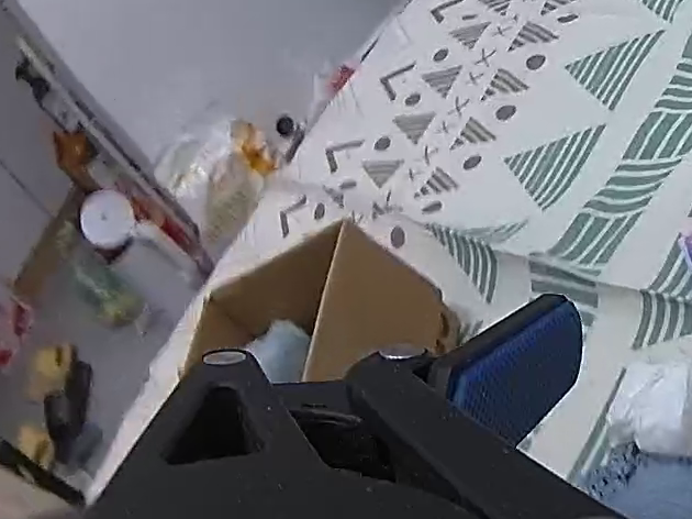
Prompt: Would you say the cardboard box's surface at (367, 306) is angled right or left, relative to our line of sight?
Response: Right

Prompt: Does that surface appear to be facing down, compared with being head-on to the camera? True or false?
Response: False

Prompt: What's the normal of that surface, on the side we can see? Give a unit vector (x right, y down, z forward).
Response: [0.61, -0.39, -0.69]

